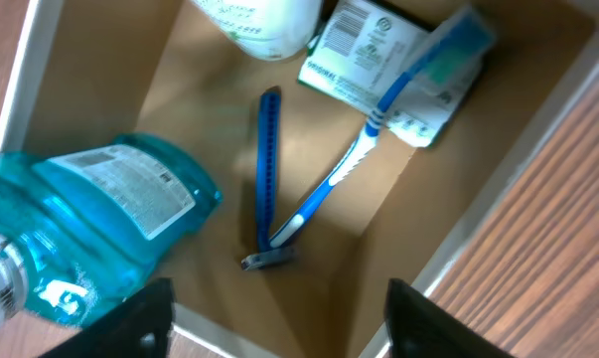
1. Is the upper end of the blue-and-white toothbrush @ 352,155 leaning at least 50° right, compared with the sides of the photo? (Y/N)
N
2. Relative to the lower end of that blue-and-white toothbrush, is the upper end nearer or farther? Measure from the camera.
Nearer.
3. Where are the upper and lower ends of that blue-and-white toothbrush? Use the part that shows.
471,7 and 252,277
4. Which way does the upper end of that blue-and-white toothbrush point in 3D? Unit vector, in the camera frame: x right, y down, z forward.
x=0.52, y=-0.71, z=-0.47
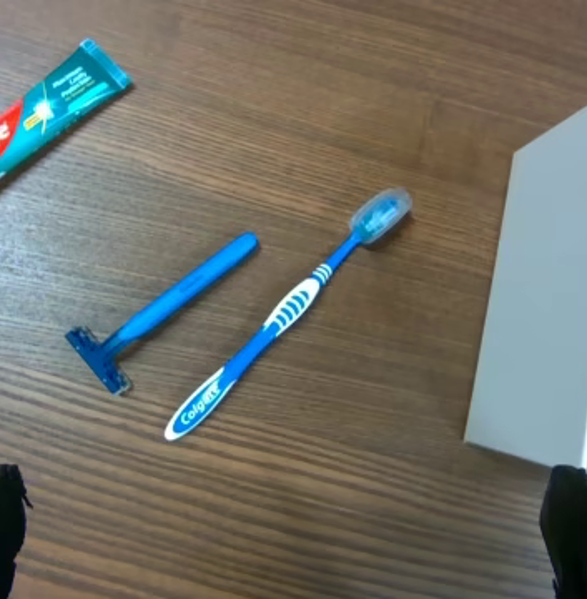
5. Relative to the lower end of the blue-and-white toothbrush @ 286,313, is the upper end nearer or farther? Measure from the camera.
Farther.
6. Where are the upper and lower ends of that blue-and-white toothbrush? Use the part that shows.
402,188 and 168,440
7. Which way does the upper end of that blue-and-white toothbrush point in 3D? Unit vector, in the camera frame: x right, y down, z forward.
x=0.67, y=-0.72, z=0.20
